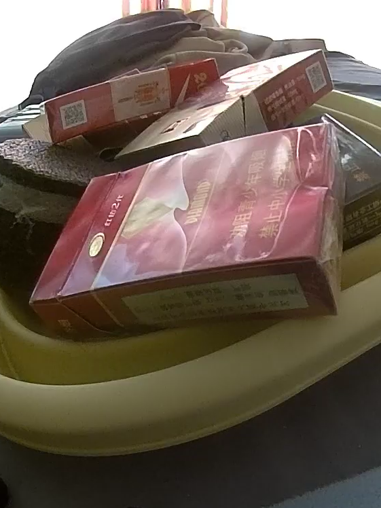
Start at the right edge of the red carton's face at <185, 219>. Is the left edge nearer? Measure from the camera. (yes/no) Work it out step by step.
Normal (right, down, forward): [-0.40, -0.68, -0.62]
Result: No
